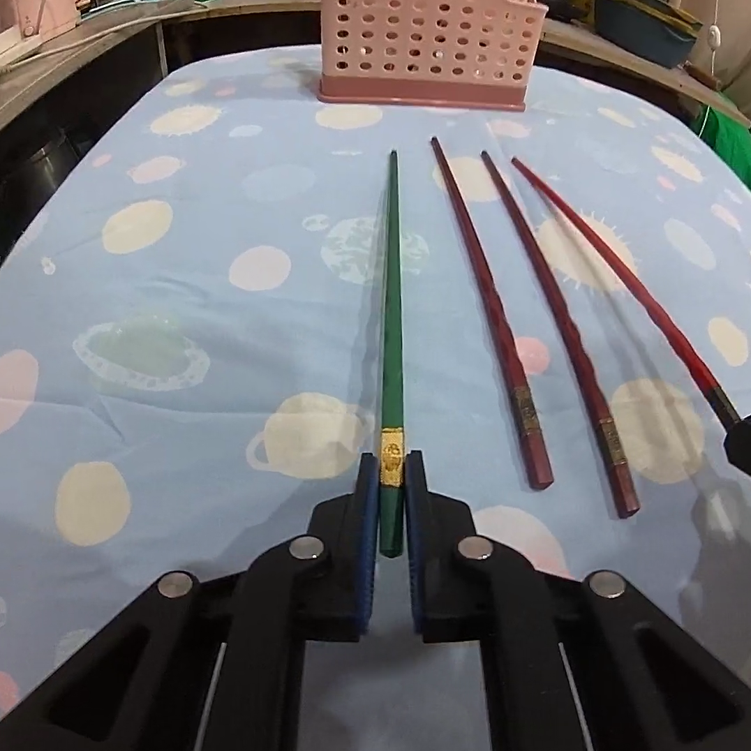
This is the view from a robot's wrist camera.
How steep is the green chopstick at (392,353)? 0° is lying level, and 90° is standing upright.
5°

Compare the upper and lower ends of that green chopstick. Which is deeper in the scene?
upper

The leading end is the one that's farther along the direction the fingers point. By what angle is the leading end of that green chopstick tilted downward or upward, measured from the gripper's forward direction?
35° up

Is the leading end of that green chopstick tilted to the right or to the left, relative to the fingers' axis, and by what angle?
1° right

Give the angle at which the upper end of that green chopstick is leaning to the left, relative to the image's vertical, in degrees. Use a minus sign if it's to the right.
0

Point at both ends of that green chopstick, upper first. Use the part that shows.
(393,150) and (390,557)

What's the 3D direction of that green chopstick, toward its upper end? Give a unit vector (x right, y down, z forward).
(0.03, -0.80, 0.59)

